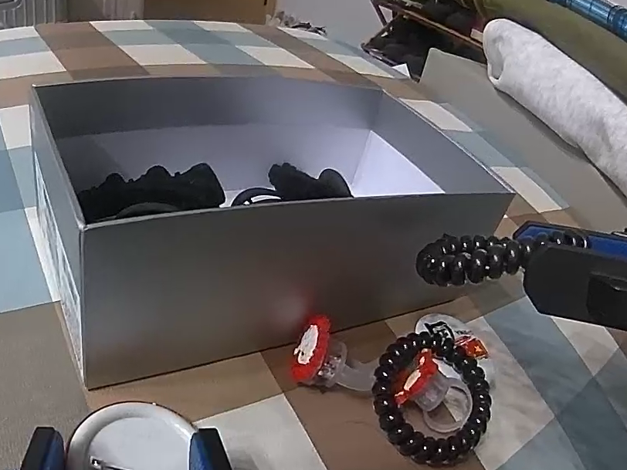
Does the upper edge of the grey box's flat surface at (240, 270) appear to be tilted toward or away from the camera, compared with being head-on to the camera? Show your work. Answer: Normal (right, down, forward): [0.53, 0.61, -0.59]
Result: toward
